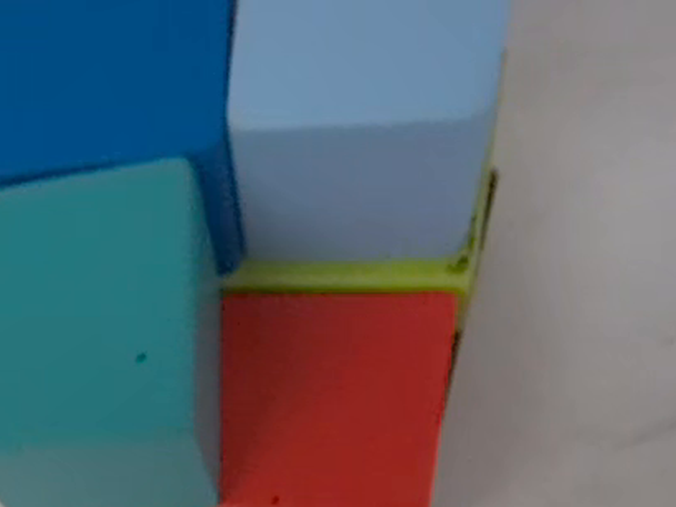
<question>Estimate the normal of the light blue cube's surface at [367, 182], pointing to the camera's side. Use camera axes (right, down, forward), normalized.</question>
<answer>x=-0.06, y=0.90, z=-0.44</answer>
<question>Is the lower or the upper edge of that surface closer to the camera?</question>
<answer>upper</answer>
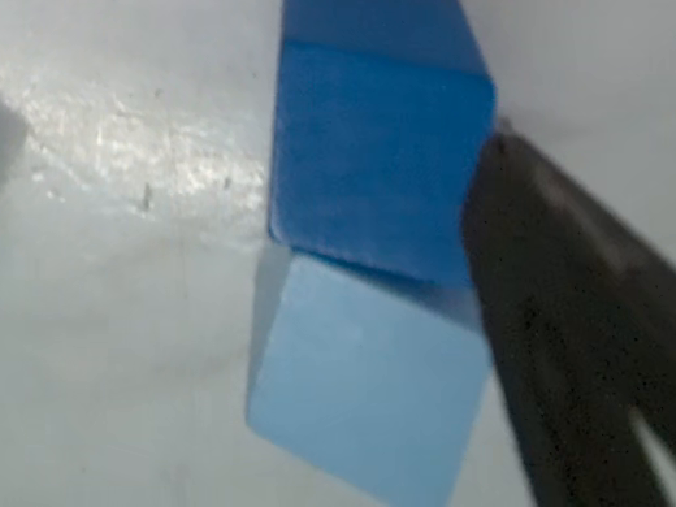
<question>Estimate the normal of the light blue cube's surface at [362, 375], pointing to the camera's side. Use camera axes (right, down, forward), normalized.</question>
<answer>x=-0.04, y=0.55, z=-0.83</answer>
